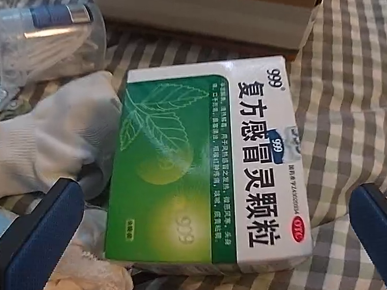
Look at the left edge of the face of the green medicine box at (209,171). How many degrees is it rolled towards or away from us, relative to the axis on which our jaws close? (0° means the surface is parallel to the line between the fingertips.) Away from us by 7°
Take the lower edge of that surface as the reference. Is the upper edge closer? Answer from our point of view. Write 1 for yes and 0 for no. 0
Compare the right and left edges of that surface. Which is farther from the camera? The left edge
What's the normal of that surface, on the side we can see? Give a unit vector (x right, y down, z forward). x=-0.18, y=-0.48, z=-0.86
